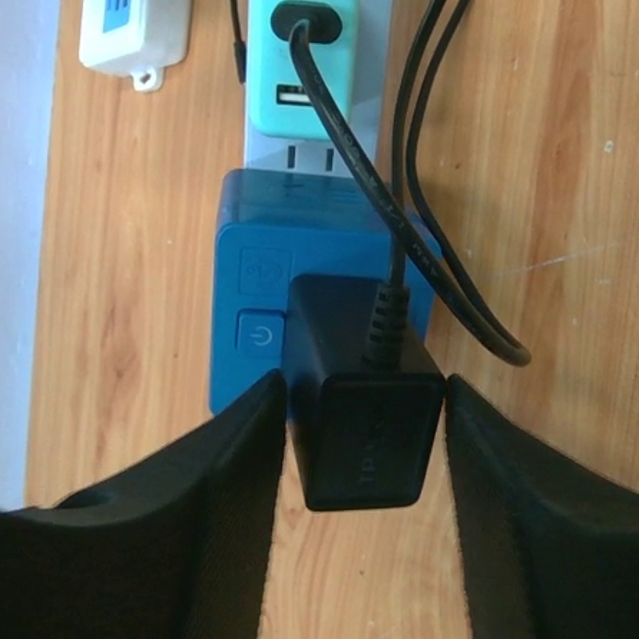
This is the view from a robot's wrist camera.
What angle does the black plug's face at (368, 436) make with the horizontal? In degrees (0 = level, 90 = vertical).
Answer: 60 deg.
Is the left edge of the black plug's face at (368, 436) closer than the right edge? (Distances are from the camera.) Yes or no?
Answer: Yes.
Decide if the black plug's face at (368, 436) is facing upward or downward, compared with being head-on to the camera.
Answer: Downward.
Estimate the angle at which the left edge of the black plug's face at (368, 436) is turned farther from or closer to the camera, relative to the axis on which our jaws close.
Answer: 13 deg closer to the camera.
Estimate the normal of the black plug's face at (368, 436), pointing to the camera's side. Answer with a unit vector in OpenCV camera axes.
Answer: x=0.15, y=0.40, z=-0.90
